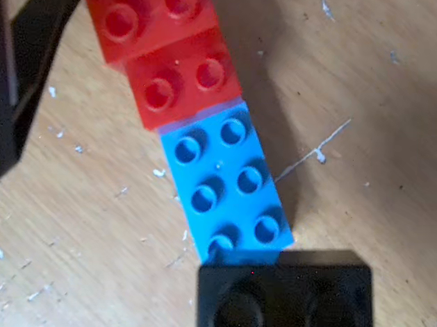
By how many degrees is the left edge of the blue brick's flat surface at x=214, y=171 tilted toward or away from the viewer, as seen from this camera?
away by 2°
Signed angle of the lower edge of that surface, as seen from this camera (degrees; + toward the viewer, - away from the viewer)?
-4
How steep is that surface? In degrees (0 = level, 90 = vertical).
5°
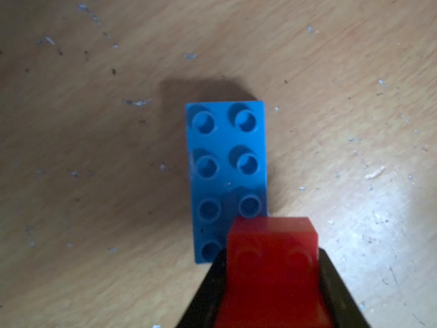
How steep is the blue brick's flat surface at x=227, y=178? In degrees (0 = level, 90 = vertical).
2°
